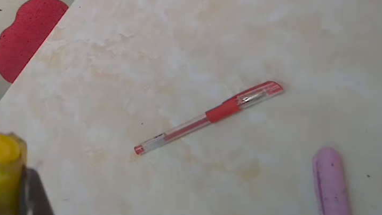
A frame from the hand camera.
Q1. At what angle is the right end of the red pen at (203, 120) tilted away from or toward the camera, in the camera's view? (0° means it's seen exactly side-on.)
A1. 18 degrees toward the camera

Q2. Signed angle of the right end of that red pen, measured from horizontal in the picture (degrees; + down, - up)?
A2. -25

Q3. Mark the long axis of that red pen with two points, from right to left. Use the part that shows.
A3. (279, 83) and (135, 152)

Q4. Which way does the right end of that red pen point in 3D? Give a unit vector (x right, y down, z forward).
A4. [0.83, -0.47, -0.30]

